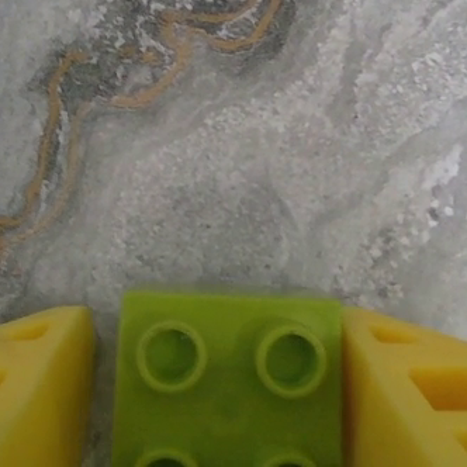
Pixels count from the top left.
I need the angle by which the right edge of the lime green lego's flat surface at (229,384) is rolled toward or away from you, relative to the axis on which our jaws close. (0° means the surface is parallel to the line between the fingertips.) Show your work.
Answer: Normal (right, down, forward): x=0.02, y=-0.02, z=-1.00
Line between the fingertips: x=1.00, y=-0.01, z=0.04
Result: toward by 1 degree
